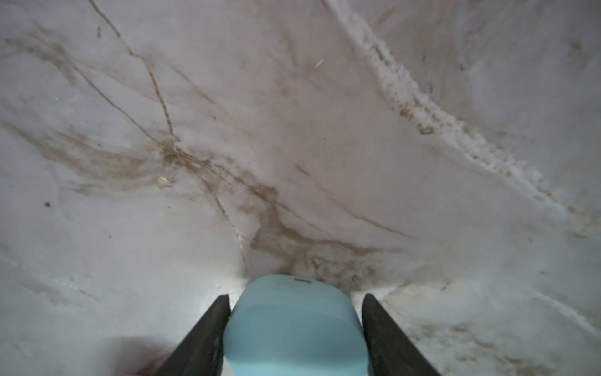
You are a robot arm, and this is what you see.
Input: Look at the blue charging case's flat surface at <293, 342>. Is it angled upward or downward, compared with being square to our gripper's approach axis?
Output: Up.
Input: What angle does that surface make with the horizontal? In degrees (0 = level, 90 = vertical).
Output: 11°.
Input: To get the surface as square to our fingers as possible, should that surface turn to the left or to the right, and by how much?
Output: Turn it 1° right.
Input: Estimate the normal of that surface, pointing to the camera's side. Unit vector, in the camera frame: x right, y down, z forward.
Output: [0.02, 0.01, -1.00]
